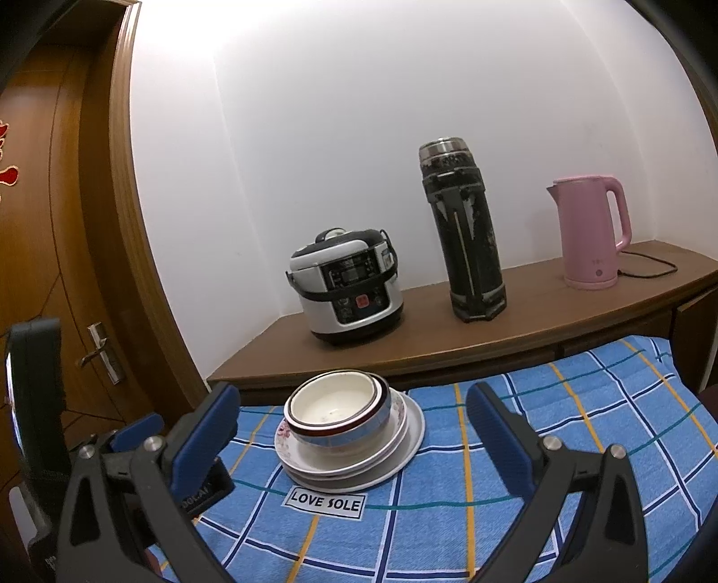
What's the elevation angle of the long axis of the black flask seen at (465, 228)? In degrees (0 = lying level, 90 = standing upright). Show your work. Ends: upper (438, 139); lower (483, 320)
Axis, lower to upper (right, down, forward): x=-0.28, y=-0.94, z=-0.19
Up: x=-0.27, y=-0.93, z=-0.24
Result: 87°
